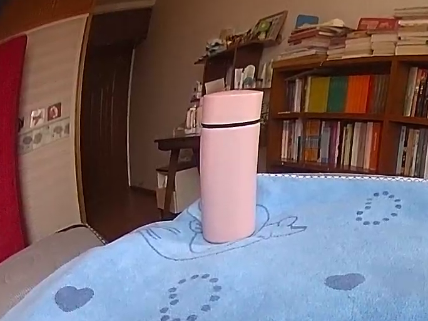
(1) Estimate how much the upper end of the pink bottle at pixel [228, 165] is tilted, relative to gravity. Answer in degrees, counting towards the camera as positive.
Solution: 2
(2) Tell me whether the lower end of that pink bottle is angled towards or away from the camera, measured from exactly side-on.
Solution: Away.
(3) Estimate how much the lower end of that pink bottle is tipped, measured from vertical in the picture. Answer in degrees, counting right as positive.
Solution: -2
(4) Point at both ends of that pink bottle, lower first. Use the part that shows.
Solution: [229, 241] and [234, 90]
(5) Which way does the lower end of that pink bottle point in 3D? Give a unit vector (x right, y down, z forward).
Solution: [0.04, 0.98, 0.21]
